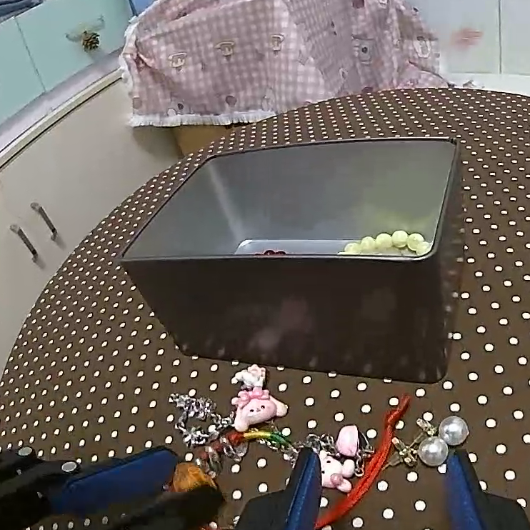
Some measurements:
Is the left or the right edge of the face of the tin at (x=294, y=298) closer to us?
The right edge
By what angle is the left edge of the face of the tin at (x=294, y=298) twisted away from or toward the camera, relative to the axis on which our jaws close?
Away from the camera by 13 deg
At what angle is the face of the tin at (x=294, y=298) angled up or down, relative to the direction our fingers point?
Down by 38 deg
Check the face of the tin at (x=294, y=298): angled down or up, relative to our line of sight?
Down
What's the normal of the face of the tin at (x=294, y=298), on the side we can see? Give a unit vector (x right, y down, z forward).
(-0.38, 0.66, -0.65)
